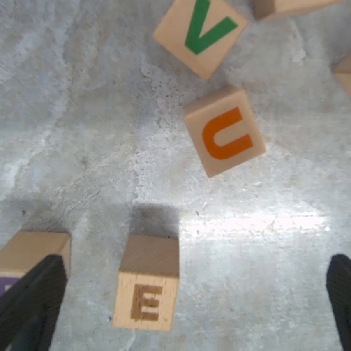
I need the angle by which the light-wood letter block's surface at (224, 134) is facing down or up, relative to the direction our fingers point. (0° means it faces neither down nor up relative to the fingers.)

Up by 17°

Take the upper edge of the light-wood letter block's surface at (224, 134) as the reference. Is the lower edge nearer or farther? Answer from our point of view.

Farther

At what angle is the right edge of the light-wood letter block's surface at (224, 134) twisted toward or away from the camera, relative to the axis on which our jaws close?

Away by 4°

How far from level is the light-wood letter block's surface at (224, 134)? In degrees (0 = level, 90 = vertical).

0°

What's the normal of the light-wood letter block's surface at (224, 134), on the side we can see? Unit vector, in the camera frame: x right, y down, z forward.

[-0.01, 0.39, -0.92]

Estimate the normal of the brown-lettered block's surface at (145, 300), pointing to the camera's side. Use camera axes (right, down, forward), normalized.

[-0.02, 0.39, -0.92]

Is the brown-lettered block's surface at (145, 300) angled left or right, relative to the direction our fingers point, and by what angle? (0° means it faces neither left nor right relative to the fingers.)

Right by 3°

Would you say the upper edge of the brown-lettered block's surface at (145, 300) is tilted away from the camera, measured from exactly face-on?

Nope

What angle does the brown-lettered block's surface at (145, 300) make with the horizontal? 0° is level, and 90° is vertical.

0°

